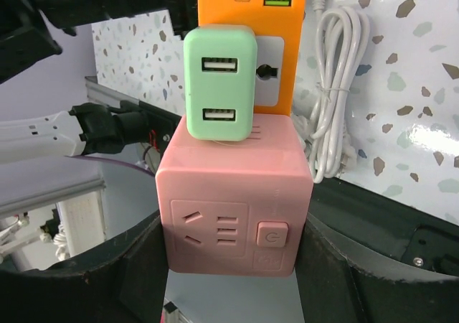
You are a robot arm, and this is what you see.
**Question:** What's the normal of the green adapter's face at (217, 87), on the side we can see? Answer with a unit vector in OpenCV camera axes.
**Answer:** x=0.00, y=0.47, z=-0.88

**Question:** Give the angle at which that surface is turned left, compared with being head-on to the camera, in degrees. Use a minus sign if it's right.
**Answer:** 2

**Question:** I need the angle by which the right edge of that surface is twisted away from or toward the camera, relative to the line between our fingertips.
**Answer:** away by 1 deg

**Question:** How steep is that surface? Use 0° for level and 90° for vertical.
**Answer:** 45 deg

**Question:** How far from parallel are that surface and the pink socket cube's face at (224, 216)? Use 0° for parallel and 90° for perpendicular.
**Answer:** 4 deg

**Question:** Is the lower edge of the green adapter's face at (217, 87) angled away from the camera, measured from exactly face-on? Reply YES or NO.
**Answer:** YES

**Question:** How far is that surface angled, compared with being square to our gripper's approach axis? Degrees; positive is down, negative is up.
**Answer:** -19

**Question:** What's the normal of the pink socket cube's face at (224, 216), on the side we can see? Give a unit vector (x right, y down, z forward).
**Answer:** x=-0.06, y=0.47, z=-0.88

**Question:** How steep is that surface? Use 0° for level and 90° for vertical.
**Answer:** 41 deg

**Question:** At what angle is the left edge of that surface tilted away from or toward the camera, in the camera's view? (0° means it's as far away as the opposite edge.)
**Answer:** away by 5 deg

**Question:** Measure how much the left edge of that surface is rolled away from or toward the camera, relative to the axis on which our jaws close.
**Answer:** away by 2 deg

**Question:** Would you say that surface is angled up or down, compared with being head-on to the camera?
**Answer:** down

